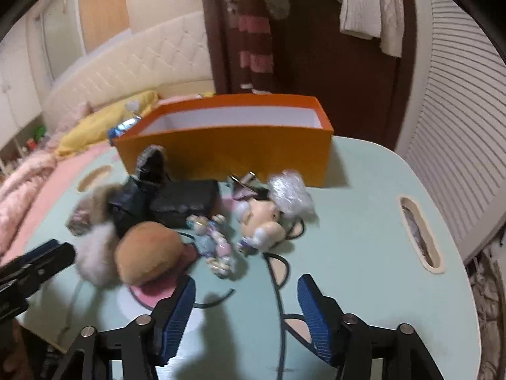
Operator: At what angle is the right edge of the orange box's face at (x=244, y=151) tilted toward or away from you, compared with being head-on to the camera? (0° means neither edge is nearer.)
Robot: 10° toward me
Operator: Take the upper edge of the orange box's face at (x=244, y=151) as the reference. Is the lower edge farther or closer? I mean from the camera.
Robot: farther
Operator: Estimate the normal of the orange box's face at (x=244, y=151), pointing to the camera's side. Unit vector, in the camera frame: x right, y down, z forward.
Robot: [-0.12, 0.65, -0.75]
